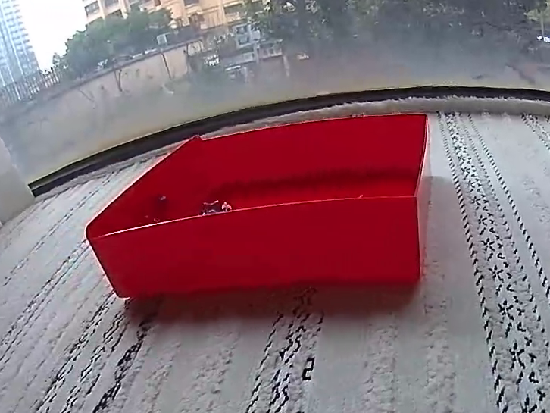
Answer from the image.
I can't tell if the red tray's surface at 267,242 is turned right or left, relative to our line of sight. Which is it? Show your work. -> Normal (right, down, forward): [-0.27, 0.47, -0.84]
Result: left
